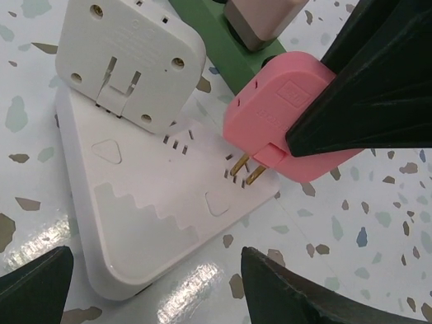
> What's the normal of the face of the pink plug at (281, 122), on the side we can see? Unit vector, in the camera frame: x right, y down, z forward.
(-0.10, 0.68, -0.72)
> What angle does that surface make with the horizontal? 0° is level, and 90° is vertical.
75 deg
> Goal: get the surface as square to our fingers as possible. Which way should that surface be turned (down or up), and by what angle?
turn it up by 3 deg
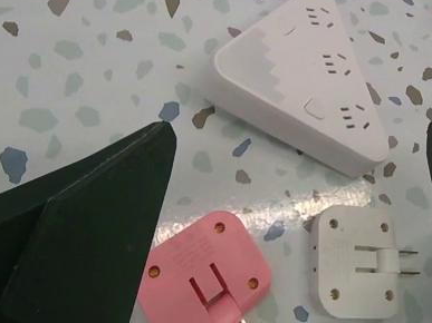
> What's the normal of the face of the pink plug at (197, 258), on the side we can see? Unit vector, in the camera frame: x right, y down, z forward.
(0.15, -0.29, -0.95)
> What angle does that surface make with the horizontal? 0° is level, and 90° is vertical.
1 deg
